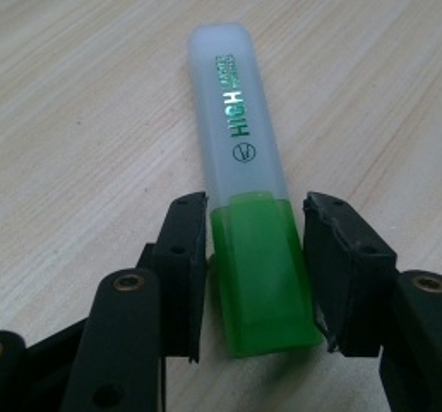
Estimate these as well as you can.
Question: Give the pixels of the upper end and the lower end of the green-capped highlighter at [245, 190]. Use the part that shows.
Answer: [215, 24] and [274, 352]

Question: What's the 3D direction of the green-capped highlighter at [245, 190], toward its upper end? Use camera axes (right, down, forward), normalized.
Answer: (-0.13, -0.89, 0.43)

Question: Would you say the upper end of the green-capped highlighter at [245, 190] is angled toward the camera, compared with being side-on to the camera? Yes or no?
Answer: No

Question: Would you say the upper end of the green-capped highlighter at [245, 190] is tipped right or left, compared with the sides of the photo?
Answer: Left

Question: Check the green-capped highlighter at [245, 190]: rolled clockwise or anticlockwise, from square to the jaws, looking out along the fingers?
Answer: Anticlockwise

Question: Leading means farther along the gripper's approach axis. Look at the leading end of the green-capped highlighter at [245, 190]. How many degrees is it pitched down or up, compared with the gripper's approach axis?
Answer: Up by 47°

